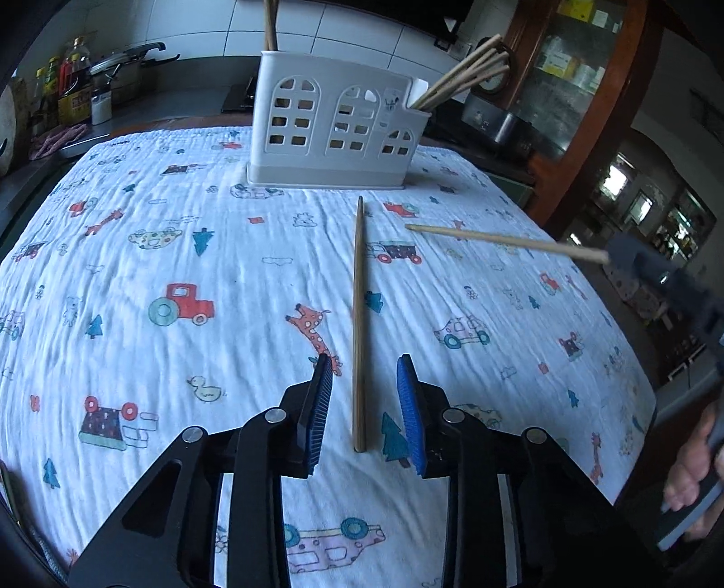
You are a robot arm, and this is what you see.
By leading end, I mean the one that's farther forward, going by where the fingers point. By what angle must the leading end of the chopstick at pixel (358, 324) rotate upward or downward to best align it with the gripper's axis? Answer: Turn it downward by 34°
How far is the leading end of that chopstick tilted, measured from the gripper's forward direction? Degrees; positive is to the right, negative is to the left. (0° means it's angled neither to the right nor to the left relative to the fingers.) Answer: 0
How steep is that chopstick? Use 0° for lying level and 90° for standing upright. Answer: 1°
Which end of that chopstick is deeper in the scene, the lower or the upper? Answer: The upper end
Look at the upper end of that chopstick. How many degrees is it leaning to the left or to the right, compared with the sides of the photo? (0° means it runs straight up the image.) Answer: 0°
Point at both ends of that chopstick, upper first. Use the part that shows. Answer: (359, 196) and (358, 452)
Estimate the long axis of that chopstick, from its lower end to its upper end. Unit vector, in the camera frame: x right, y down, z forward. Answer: x=0.00, y=-0.76, z=0.65
